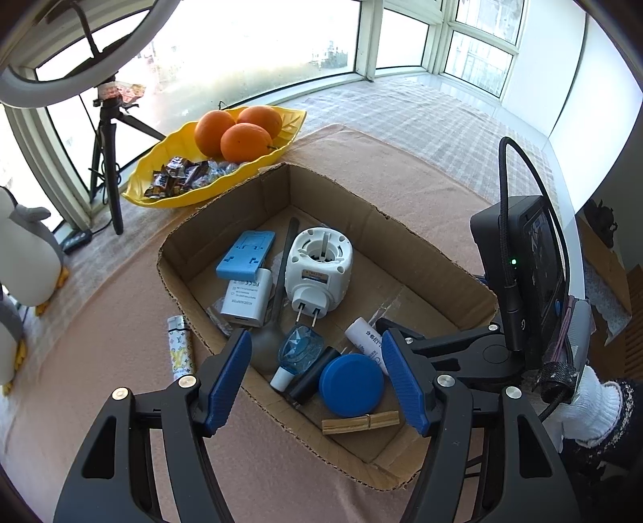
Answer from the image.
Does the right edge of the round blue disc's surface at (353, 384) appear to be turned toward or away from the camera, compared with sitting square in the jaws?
away
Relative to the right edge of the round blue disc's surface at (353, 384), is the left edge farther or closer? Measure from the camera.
closer
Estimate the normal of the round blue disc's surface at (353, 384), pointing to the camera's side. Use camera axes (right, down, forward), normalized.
x=0.24, y=-0.38, z=-0.89
